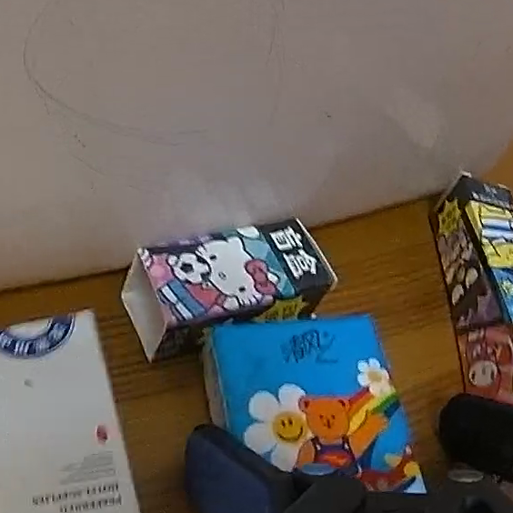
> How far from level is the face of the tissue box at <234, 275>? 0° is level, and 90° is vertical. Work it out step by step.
Normal (right, down, forward): x=0.29, y=-0.63, z=-0.72
Up: x=0.29, y=-0.62, z=-0.73
Result: 0°
